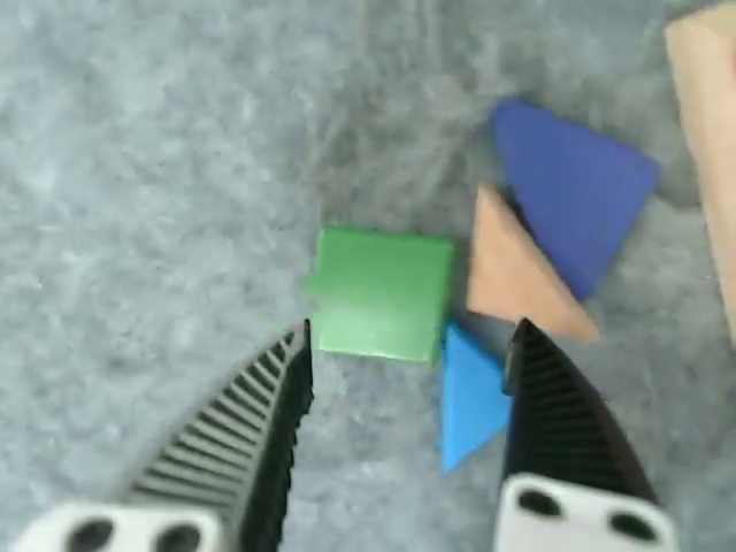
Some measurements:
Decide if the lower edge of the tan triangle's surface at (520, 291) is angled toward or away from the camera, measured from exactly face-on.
away

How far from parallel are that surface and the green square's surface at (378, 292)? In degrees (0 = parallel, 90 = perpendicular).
39 degrees

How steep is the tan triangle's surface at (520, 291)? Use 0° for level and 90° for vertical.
42 degrees

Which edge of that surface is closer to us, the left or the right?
right

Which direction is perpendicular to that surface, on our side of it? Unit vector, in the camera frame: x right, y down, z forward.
(-0.64, 0.44, -0.63)

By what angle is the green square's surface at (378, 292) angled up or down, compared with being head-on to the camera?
21 degrees down

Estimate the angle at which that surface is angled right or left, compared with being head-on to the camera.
3 degrees left

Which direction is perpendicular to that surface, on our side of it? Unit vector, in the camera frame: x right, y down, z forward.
(-0.06, 0.33, -0.94)

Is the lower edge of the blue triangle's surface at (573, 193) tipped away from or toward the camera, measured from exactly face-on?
away

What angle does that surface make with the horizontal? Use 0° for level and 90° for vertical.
2 degrees

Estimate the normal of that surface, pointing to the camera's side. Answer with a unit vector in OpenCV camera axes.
(-0.04, 0.32, -0.95)

